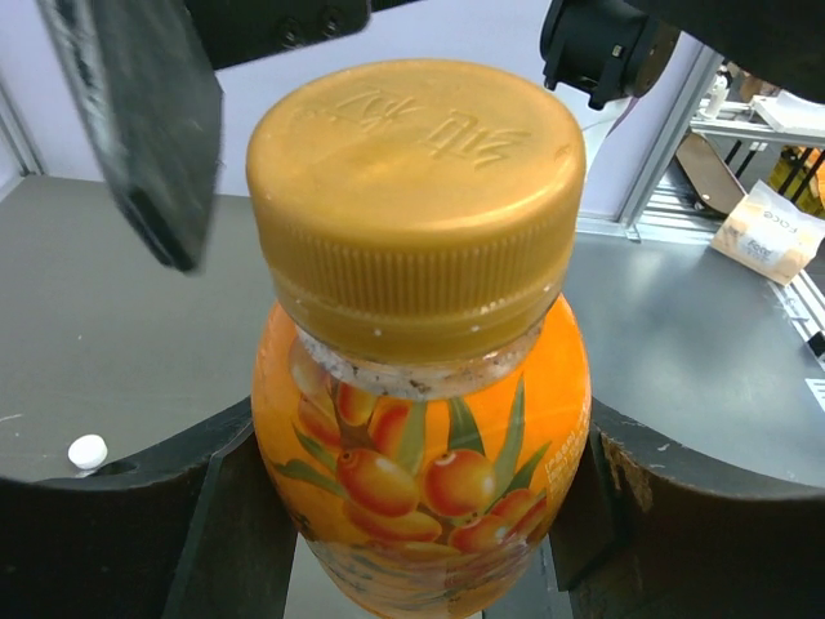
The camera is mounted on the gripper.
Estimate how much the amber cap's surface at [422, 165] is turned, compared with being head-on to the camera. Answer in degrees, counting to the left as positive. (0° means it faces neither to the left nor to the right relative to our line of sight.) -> -1
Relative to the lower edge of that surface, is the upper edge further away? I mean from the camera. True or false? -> True.
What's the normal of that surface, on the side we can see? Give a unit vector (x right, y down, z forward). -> x=0.00, y=-0.61, z=-0.79
